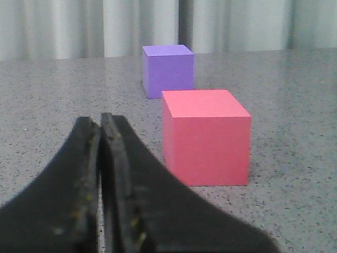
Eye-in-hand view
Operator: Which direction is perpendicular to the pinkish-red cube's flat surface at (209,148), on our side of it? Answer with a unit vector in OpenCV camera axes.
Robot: (0.13, 0.44, -0.89)
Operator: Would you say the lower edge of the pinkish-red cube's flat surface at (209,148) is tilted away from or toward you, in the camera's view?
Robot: away
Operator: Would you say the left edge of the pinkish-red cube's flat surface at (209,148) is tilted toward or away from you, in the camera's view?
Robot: toward
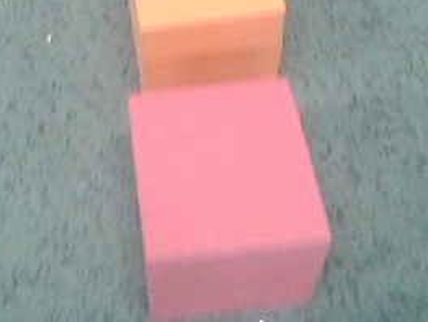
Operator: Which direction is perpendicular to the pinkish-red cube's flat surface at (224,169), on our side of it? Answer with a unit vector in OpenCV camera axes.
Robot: (0.03, -0.45, -0.89)
